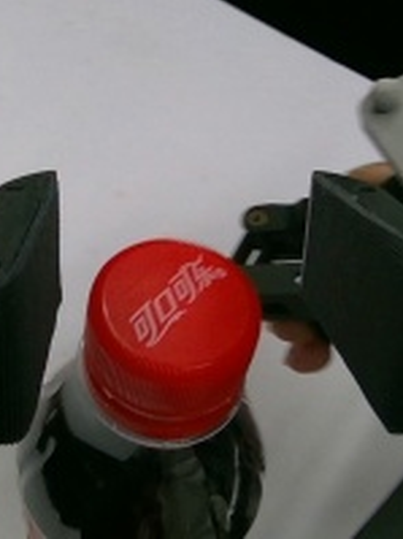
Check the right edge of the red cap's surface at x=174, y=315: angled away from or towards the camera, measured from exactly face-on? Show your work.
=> Normal (right, down, forward): (0.18, -0.61, -0.77)
Result: Away from the camera.
